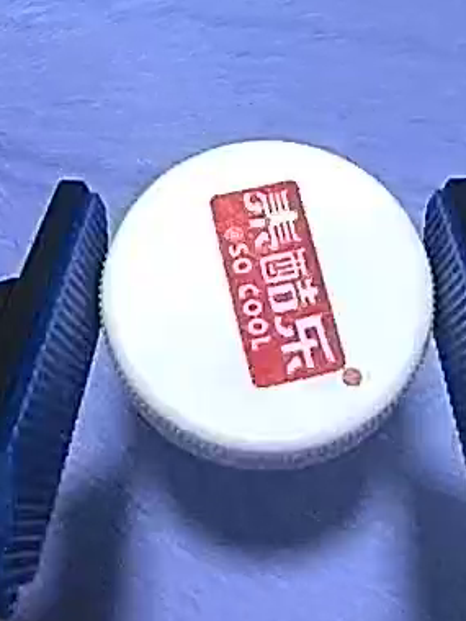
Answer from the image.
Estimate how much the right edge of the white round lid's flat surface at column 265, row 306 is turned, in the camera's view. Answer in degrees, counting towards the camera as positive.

-1

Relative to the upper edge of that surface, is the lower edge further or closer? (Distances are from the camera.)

Closer.

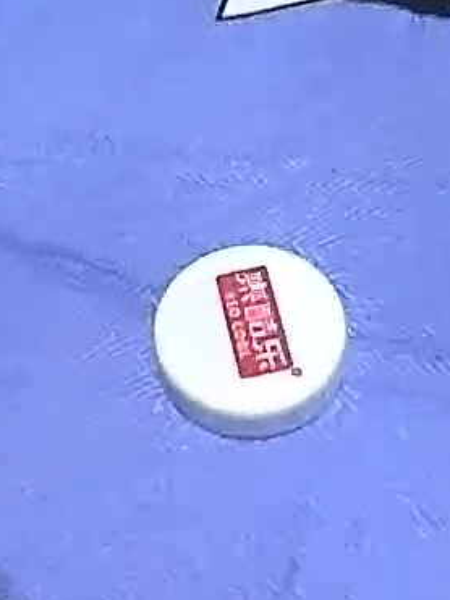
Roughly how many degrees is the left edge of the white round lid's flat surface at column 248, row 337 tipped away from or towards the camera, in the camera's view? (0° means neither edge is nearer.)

1° away.

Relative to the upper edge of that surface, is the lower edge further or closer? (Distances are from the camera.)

Closer.

